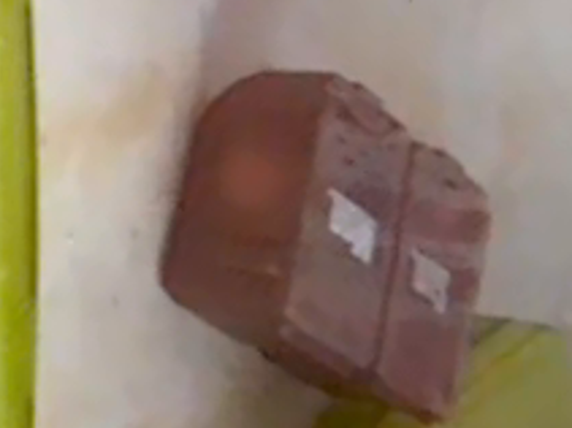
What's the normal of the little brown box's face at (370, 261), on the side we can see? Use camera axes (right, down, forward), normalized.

x=0.84, y=0.09, z=-0.53

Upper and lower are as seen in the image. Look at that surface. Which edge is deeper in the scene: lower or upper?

lower

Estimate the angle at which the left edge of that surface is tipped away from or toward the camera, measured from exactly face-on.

toward by 60 deg

